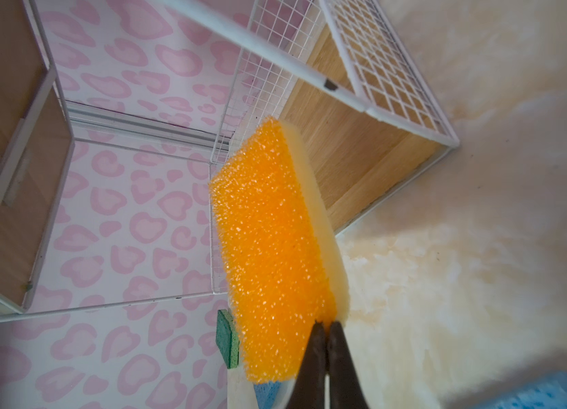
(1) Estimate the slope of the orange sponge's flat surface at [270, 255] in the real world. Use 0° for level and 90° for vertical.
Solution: 23 degrees
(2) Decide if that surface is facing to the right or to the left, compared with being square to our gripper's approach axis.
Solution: left
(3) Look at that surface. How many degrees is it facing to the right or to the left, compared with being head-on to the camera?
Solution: 44 degrees left
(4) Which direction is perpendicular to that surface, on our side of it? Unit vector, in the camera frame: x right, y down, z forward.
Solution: x=-0.65, y=-0.09, z=-0.76
